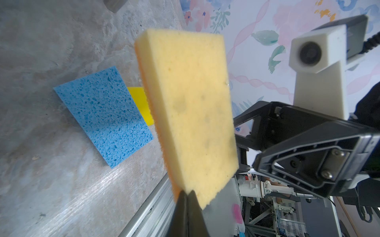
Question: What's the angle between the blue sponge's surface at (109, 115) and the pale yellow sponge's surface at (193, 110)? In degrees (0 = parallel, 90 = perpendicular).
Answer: 6°

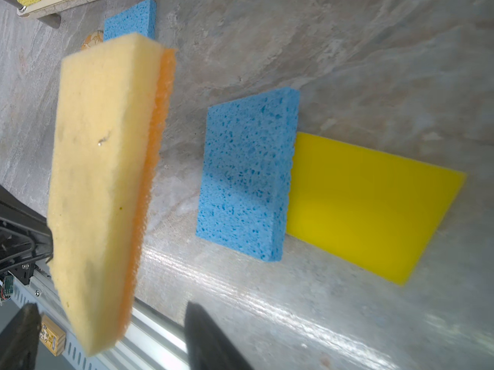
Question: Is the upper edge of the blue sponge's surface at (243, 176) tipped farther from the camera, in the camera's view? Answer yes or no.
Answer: yes

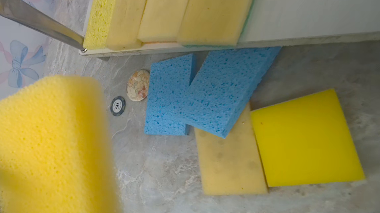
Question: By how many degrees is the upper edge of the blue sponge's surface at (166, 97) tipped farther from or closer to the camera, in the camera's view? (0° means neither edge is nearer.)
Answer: farther by 16°

